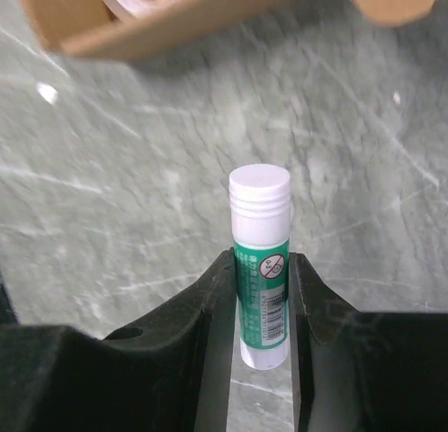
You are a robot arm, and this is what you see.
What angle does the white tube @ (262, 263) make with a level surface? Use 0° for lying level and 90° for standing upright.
14°
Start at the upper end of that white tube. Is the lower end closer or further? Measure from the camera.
Further
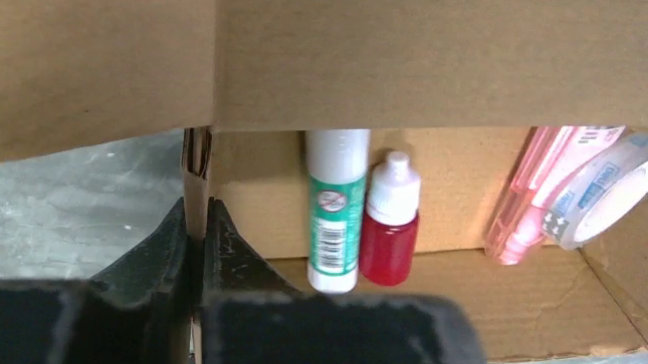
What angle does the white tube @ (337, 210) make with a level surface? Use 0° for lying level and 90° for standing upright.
3°
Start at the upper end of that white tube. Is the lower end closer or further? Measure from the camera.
Further
